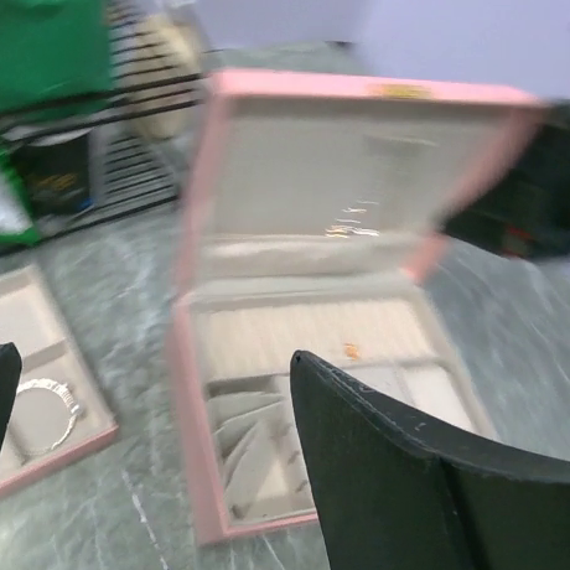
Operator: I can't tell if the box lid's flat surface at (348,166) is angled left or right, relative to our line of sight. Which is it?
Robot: right
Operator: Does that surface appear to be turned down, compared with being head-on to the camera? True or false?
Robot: true
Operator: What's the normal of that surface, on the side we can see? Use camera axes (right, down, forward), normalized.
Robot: x=0.30, y=0.79, z=-0.53
